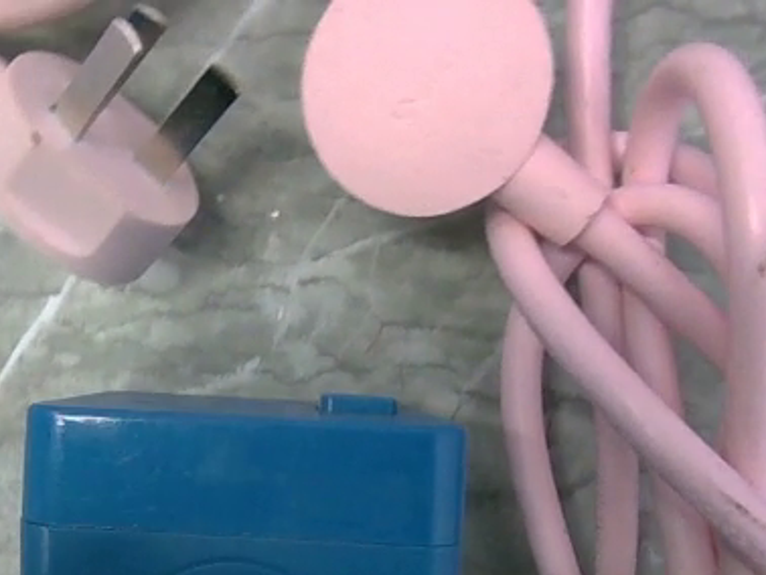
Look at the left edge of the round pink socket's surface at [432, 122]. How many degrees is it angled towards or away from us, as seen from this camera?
2° towards us
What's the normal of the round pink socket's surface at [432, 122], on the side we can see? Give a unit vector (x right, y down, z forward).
(-0.01, 0.23, -0.97)
